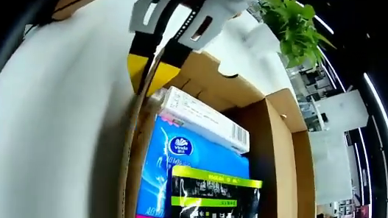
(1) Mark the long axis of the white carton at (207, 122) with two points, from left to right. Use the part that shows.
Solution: (162, 99) and (251, 147)
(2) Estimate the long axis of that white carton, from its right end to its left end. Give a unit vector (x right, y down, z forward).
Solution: x=-0.81, y=-0.45, z=-0.37
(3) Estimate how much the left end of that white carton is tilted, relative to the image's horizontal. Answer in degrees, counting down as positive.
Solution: -28
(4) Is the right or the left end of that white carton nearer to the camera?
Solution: The left end.
